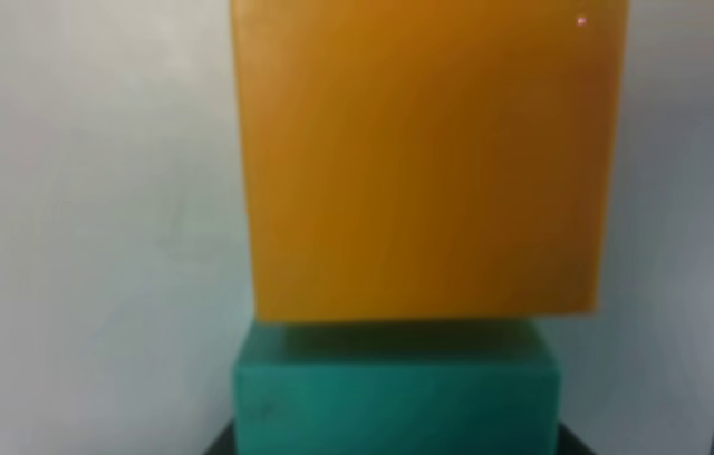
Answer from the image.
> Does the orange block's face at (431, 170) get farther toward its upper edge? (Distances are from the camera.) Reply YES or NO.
NO
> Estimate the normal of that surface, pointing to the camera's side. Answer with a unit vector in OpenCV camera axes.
(0.00, 0.32, -0.95)
